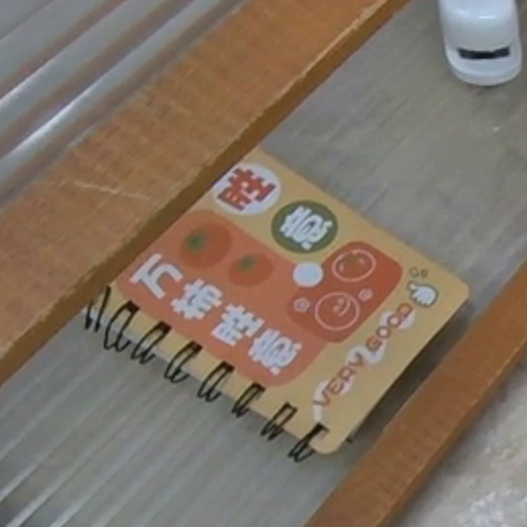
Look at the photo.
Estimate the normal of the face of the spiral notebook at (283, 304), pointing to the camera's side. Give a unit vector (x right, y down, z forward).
x=-0.24, y=-0.48, z=-0.85
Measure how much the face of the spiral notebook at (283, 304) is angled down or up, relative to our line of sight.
Up by 27°.
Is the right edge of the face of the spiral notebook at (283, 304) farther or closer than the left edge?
Closer.
